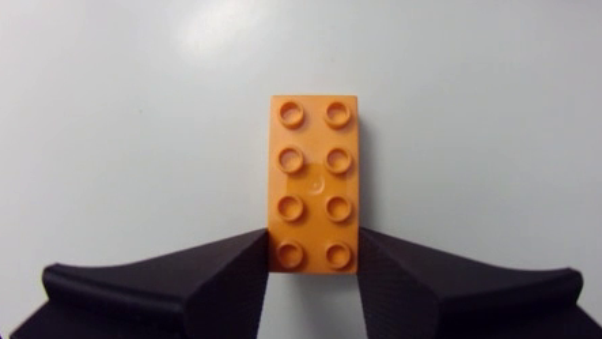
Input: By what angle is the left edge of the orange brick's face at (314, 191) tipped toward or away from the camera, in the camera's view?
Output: 2 deg away
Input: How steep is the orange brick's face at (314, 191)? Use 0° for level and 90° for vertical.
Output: 9 deg
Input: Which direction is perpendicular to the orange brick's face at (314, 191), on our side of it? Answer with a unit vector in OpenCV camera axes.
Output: (-0.08, -0.16, -0.98)
